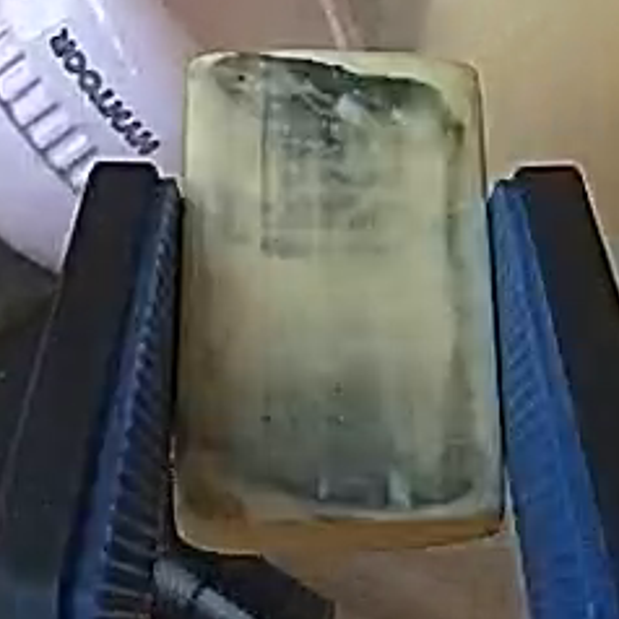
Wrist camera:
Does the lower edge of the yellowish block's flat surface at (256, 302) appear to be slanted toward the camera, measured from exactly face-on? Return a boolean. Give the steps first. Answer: Normal (right, down, forward): (0.02, -0.35, -0.94)
Result: true
